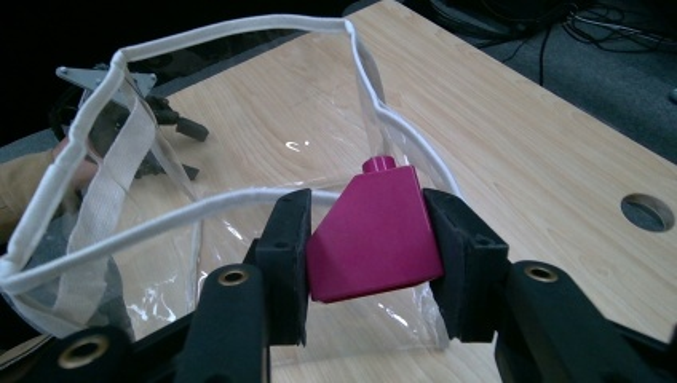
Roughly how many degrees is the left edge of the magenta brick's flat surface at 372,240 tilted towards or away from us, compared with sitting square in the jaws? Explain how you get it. Normal (right, down, forward): x=-0.09, y=-0.42, z=-0.90
Line between the fingertips: x=1.00, y=0.01, z=0.01
Result: 6 degrees away
